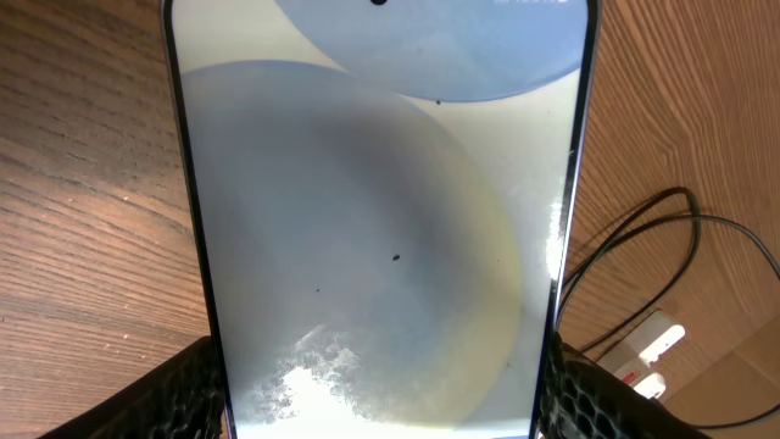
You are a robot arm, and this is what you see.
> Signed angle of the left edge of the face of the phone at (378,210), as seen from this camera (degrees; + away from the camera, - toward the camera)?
1
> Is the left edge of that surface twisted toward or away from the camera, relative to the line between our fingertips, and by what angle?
toward by 1 deg
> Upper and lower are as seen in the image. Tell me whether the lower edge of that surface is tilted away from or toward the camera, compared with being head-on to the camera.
away
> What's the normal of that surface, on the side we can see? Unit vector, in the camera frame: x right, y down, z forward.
[0.01, 0.31, -0.95]
